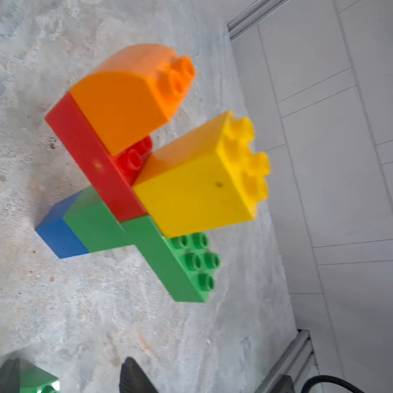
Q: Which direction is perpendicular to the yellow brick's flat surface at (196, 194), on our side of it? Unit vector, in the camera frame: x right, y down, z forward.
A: x=-0.15, y=0.57, z=-0.81
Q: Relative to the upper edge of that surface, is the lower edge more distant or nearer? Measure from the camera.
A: More distant
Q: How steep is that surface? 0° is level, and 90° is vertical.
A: 87 degrees
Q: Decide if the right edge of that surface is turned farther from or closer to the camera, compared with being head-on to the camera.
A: Closer
